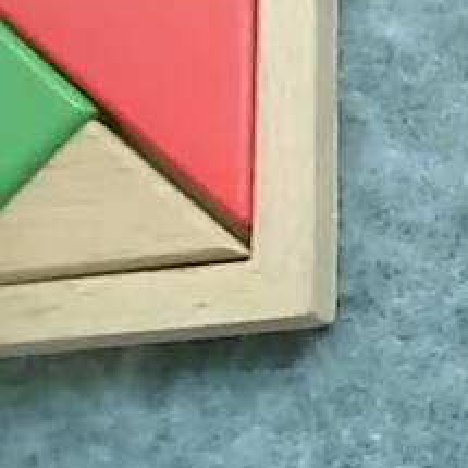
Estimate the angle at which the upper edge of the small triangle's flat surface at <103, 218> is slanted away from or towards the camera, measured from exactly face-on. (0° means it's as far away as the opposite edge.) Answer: away by 18 deg
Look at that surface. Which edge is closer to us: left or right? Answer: right
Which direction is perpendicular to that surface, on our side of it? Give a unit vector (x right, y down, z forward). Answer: x=-0.42, y=-0.26, z=-0.87
